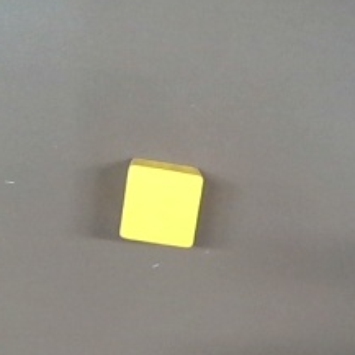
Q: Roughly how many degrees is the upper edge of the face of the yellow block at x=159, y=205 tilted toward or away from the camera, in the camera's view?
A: 9 degrees toward the camera.
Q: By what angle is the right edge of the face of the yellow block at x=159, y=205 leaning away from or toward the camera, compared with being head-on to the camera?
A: 1 degree away from the camera.
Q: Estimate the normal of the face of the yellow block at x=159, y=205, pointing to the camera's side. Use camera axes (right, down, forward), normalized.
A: (0.05, 0.11, -0.99)
